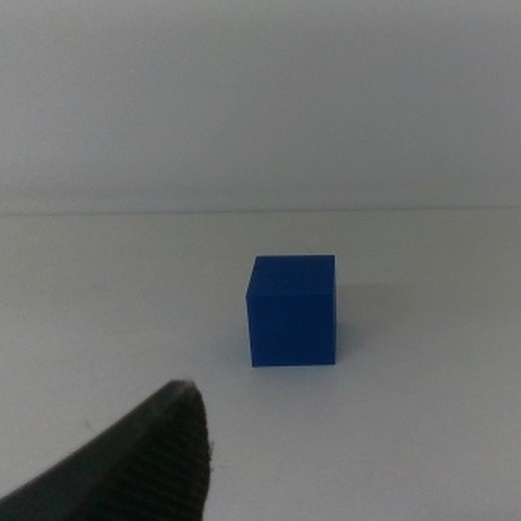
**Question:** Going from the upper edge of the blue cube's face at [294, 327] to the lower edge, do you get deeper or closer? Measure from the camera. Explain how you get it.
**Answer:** Normal (right, down, forward): x=-0.07, y=0.47, z=-0.88
Result: Deeper.

